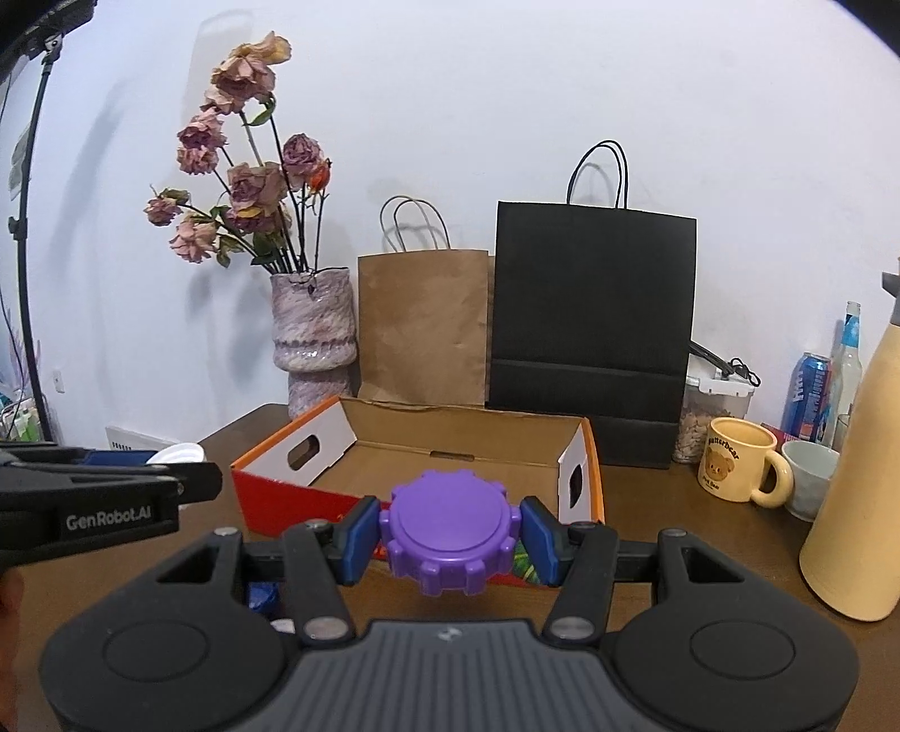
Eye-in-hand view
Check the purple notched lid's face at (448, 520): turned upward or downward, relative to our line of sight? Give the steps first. Normal (right, down, forward): (0.03, -0.85, -0.53)
Result: up
